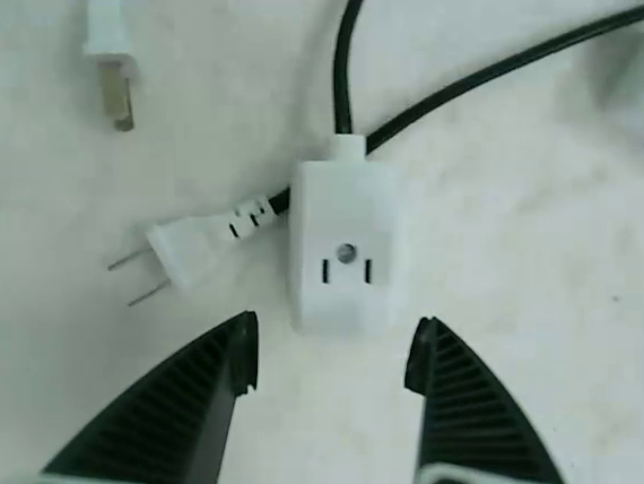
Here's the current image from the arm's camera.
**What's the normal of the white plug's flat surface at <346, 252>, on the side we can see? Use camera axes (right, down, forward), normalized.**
[0.05, 0.04, -1.00]

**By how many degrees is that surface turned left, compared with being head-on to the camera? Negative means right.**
-6

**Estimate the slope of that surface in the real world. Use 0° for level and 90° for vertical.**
2 degrees

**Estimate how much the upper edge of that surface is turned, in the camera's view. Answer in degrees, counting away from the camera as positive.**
-4

